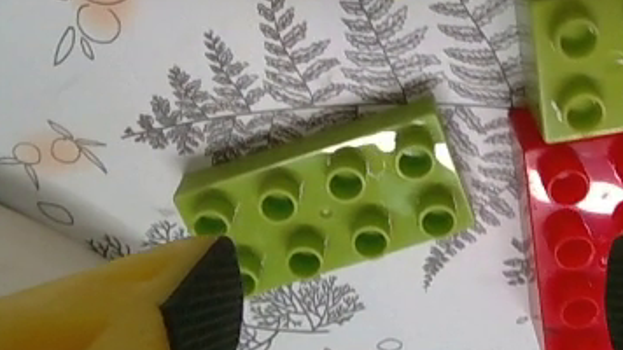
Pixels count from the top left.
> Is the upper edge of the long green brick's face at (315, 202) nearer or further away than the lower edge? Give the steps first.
Normal (right, down, forward): [-0.08, 0.49, -0.87]
Result: nearer
